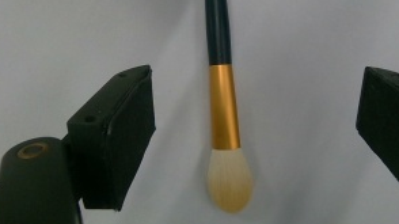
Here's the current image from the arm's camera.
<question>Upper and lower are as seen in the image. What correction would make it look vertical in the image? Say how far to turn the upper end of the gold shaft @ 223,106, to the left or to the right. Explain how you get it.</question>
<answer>Ends: upper 219,65; lower 227,149
Result: Turn it to the right by 6 degrees</answer>
